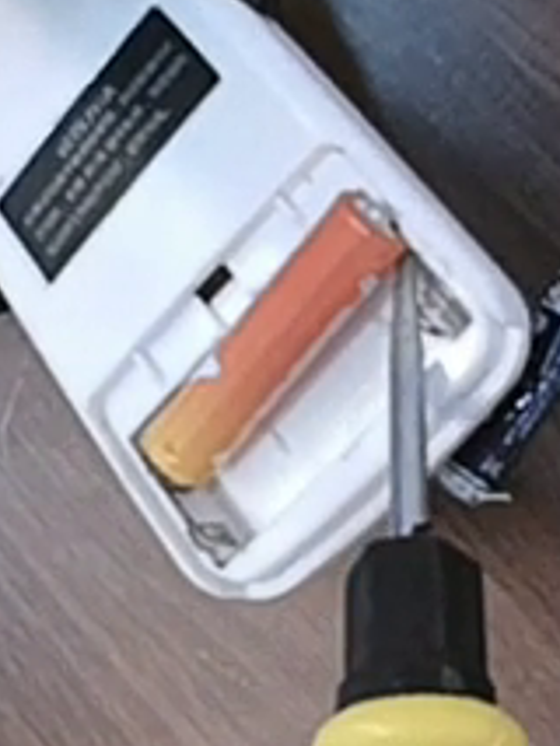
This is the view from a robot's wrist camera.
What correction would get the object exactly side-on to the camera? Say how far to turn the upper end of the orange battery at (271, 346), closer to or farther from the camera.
Turn it farther from the camera by 19 degrees.
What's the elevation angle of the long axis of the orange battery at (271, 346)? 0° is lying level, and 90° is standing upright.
13 degrees.
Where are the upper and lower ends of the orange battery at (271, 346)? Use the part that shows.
(383, 218) and (161, 475)
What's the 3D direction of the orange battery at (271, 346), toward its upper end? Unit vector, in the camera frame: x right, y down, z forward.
x=0.62, y=-0.71, z=-0.33
